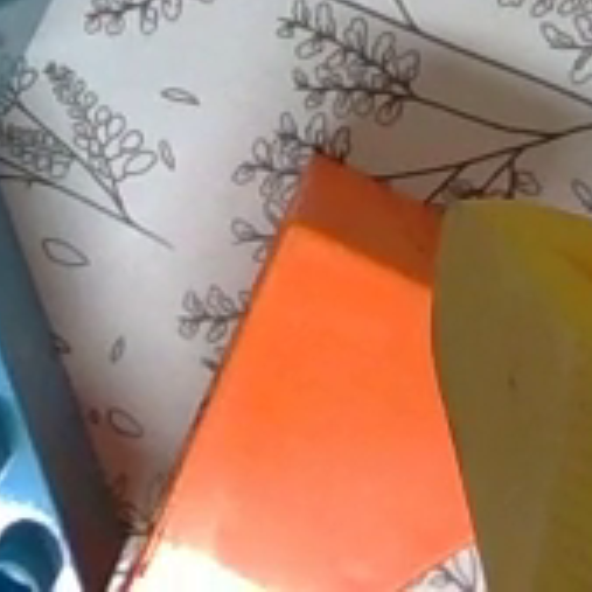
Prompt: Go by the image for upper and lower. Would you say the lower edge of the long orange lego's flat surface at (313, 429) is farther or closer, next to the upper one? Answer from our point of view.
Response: farther

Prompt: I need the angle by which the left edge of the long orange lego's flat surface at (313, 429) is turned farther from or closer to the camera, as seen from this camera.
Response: 6° farther

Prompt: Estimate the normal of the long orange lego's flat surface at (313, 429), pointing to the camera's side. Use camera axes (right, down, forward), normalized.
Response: (-0.10, 0.31, -0.94)

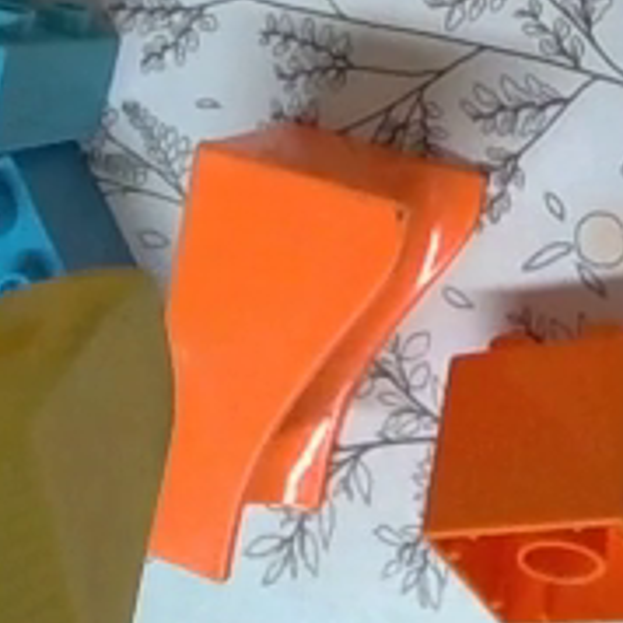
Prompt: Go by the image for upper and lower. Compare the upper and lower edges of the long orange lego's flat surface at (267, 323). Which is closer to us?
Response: upper

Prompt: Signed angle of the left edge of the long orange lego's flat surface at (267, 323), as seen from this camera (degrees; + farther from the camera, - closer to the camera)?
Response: 31

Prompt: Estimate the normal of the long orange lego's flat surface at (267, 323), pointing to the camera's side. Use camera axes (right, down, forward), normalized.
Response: (-0.48, 0.21, -0.85)

